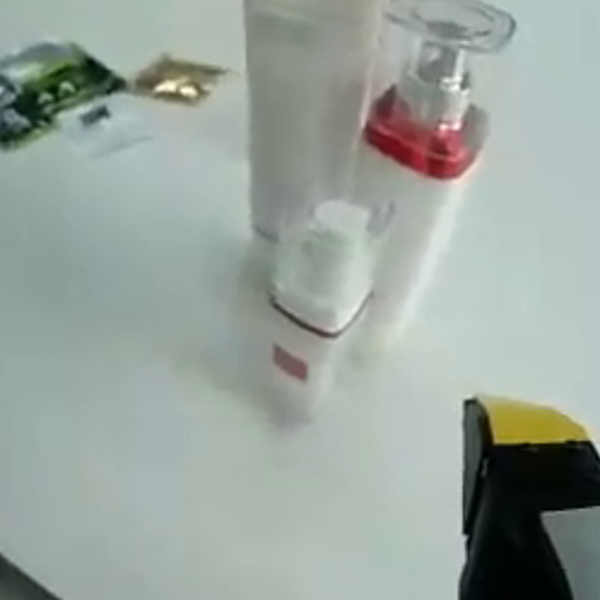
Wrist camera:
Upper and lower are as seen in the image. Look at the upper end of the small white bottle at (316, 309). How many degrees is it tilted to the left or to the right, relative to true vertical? 1 degree to the left
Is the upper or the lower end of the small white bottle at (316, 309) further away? the lower end
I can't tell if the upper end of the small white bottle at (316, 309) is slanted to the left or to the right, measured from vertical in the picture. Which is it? to the right
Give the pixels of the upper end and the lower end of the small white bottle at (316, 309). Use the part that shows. (335, 199) and (293, 417)
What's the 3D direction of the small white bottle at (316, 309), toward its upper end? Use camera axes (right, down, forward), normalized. (0.10, -0.69, -0.71)
